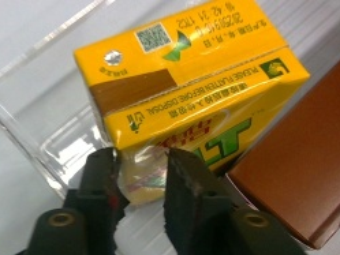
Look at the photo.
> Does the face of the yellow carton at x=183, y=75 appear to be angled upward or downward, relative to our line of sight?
upward
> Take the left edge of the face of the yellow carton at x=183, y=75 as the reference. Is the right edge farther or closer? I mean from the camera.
farther
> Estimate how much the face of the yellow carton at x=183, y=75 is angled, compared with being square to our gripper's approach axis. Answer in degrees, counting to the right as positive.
-5
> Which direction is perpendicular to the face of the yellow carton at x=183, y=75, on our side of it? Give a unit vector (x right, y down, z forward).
(0.11, -0.39, -0.91)
